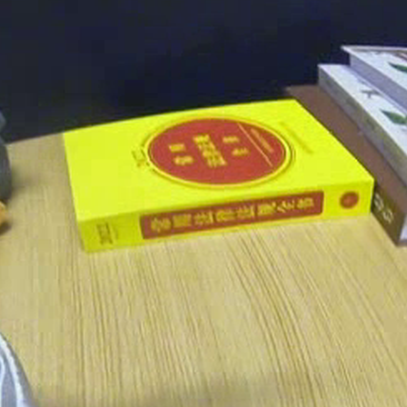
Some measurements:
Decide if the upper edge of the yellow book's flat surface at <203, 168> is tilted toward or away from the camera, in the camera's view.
Away from the camera.

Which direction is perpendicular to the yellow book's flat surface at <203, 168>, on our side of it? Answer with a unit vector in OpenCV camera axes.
(-0.05, -0.80, -0.60)

